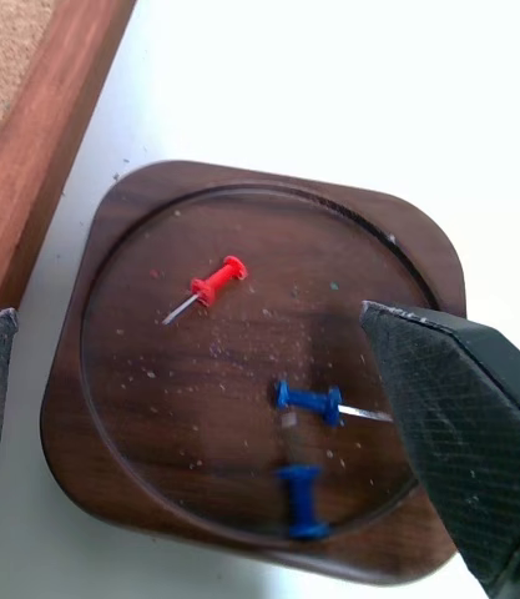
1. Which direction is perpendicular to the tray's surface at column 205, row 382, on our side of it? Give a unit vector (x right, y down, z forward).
[0.27, -0.38, -0.88]
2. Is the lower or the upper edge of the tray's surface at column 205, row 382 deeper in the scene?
The upper edge.
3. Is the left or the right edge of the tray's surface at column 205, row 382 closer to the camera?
The left edge.
